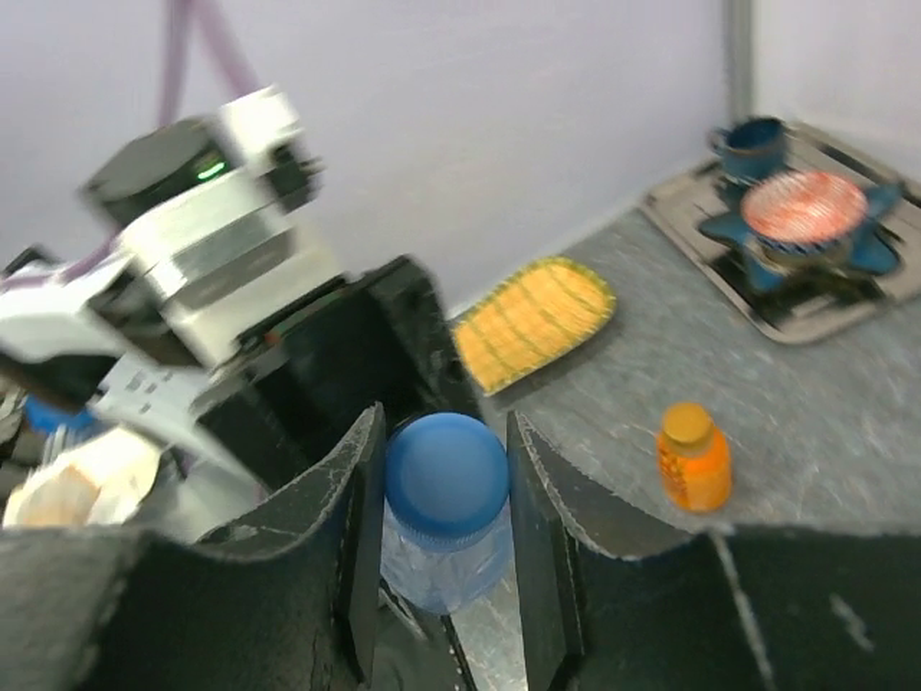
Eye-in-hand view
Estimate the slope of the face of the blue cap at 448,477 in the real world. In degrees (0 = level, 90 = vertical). 32°.
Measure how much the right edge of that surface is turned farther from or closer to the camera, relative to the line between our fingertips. Farther by 5°.
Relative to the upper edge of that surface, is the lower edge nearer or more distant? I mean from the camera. Nearer.
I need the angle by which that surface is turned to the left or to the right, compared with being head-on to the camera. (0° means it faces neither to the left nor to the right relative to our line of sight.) Right by 4°.
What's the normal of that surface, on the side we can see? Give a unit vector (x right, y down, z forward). (0.09, -0.40, -0.91)
